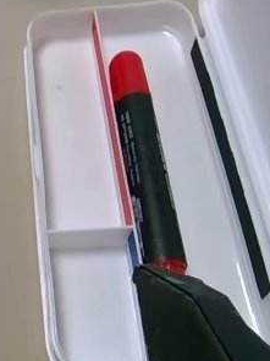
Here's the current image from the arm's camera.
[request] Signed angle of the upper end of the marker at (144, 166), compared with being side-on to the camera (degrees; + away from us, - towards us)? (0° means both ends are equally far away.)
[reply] 36
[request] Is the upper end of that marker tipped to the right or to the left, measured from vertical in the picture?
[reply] Left.
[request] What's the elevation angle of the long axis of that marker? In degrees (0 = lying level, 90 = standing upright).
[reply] 0 degrees.
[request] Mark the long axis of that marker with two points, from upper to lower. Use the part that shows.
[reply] (122, 52) and (166, 276)
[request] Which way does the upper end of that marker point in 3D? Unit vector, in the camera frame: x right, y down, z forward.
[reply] [-0.16, -0.82, 0.55]
